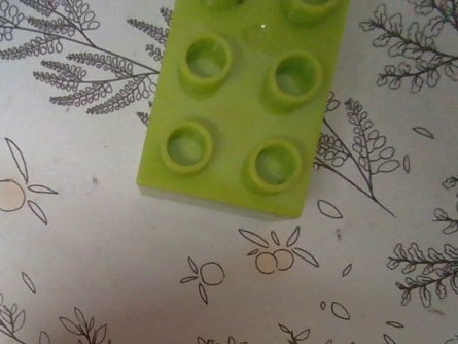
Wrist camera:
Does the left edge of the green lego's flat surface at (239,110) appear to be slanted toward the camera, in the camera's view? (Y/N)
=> Y
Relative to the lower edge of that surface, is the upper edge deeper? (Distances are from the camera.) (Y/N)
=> Y
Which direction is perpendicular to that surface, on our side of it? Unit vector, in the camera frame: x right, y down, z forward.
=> x=0.14, y=-0.17, z=-0.97
